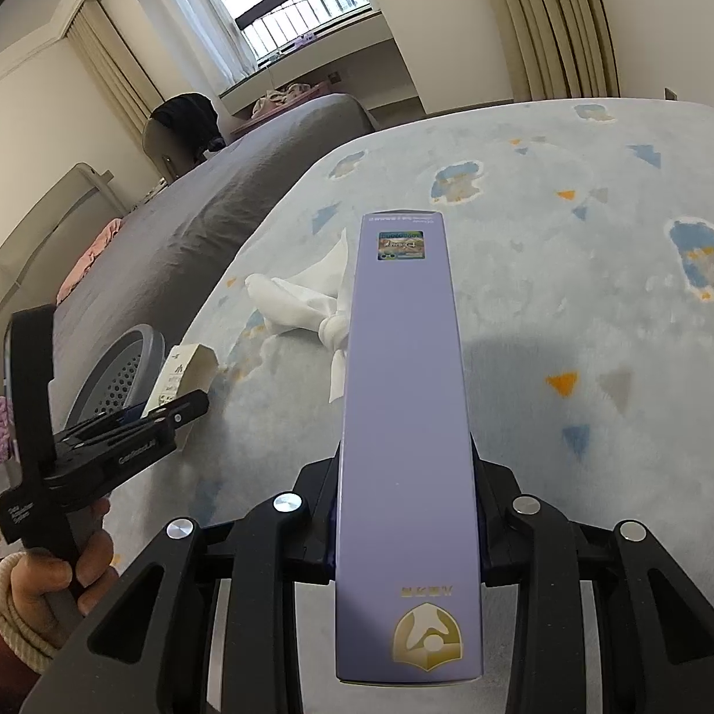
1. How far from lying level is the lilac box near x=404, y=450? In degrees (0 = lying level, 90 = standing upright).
3 degrees.
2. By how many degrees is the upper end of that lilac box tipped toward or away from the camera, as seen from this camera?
30 degrees away.
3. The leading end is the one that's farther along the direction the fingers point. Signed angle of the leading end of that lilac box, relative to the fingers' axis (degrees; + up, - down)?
42
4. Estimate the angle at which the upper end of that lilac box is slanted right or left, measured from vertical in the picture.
1 degree left.
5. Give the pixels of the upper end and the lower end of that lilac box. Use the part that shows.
x=401, y=211 and x=408, y=685
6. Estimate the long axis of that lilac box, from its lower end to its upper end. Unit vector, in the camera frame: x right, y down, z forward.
[0.06, -0.84, 0.54]
